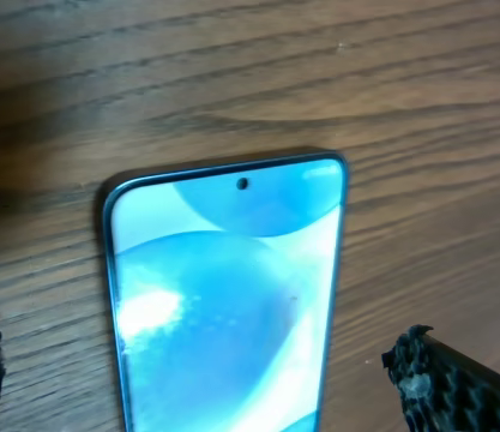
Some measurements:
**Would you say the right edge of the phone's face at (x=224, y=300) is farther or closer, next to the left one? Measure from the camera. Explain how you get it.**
Normal (right, down, forward): (0.56, 0.31, -0.77)
Result: farther

